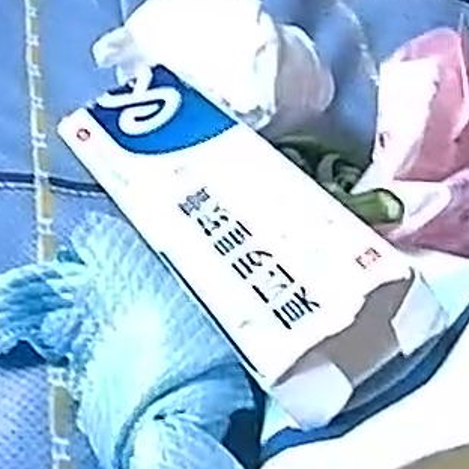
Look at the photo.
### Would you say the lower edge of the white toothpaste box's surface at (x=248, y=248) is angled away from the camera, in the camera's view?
No.

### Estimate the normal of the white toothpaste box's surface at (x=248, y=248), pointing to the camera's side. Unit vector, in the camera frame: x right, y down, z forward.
x=-0.48, y=-0.52, z=-0.71

